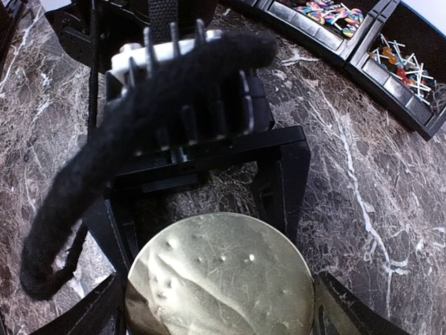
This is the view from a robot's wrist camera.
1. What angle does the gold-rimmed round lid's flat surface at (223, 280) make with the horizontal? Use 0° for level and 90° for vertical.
7 degrees
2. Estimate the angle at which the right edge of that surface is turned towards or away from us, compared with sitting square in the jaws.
1 degree away
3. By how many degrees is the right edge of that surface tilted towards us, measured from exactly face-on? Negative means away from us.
-2
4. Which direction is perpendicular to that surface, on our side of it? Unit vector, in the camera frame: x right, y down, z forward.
x=0.02, y=-0.49, z=-0.87
